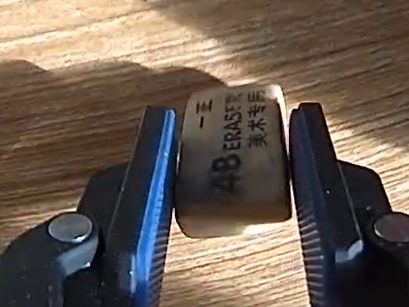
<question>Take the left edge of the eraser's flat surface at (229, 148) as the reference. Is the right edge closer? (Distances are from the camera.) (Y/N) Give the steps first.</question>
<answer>Normal (right, down, forward): [-0.19, -0.60, -0.78]
Result: Y</answer>
